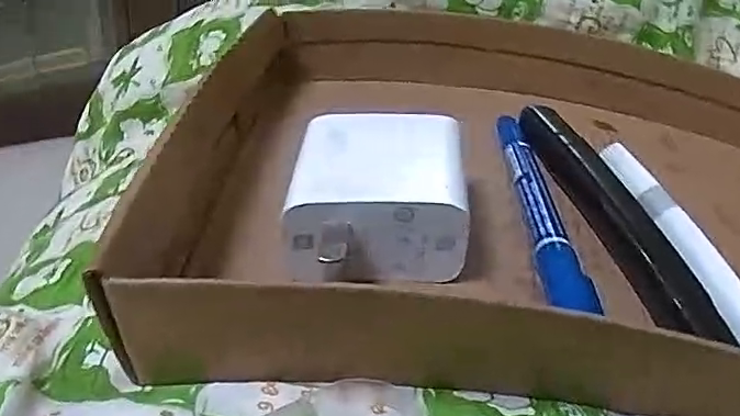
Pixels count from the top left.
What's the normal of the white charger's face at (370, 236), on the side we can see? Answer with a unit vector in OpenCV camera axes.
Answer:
x=-0.10, y=0.51, z=-0.85
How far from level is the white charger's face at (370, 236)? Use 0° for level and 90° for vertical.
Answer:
89°
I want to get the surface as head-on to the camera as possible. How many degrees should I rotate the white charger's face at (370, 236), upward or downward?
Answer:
turn it up by 34°
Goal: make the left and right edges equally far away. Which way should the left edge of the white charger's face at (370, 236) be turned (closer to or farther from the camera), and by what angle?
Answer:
turn it closer to the camera by 7°
